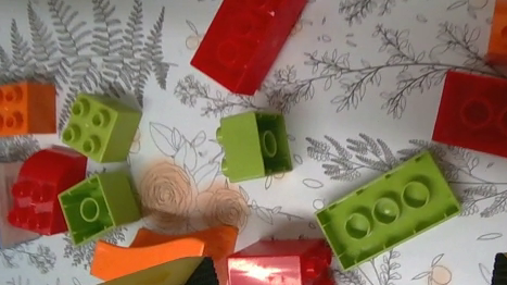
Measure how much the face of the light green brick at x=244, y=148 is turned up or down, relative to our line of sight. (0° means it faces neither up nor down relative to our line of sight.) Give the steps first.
Normal (right, down, forward): (-0.49, 0.03, -0.87)
Result: Down by 3 degrees.

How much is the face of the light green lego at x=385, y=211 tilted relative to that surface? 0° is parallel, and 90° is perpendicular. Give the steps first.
Normal (right, down, forward): (-0.49, 0.03, -0.87)
Other normal: (-0.49, 0.03, -0.87)
Result: 0 degrees.

